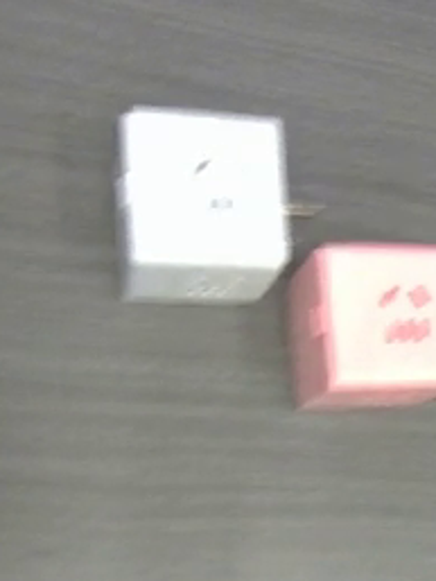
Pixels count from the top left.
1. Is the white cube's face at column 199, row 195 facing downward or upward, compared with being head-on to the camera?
upward
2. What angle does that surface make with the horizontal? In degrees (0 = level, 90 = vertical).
1°
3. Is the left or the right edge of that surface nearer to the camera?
the left edge
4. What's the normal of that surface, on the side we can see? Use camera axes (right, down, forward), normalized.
x=0.19, y=-0.29, z=-0.94
